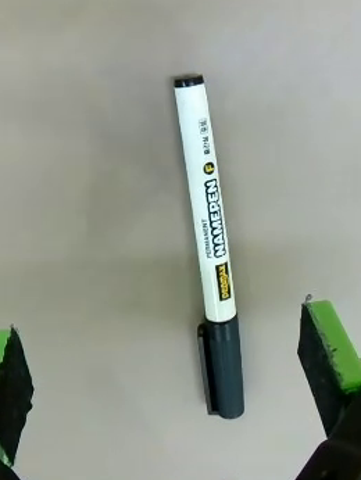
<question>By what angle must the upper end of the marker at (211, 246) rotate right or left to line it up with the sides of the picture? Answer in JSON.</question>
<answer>{"turn": "right", "degrees": 6}</answer>
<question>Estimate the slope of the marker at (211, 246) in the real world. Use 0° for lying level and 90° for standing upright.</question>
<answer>3°.</answer>
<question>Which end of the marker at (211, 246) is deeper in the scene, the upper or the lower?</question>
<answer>Lower.</answer>
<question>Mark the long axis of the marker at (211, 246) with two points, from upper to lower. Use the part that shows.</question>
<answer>(189, 74) and (228, 419)</answer>
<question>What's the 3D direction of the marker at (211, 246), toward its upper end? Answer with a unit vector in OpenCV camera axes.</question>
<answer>[-0.13, -0.93, -0.35]</answer>
